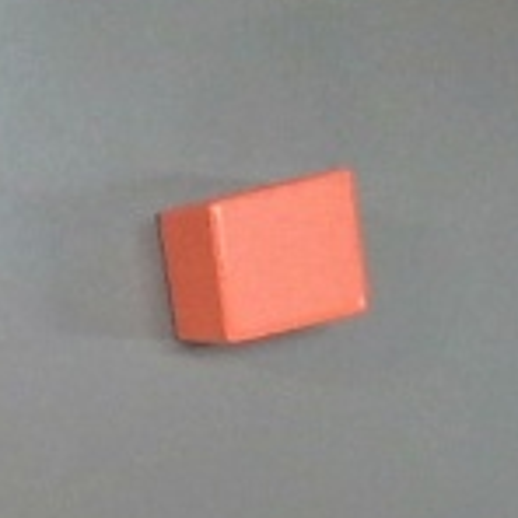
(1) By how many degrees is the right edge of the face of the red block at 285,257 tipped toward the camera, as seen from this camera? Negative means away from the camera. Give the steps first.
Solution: Normal (right, down, forward): [0.41, -0.02, -0.91]
Result: -25
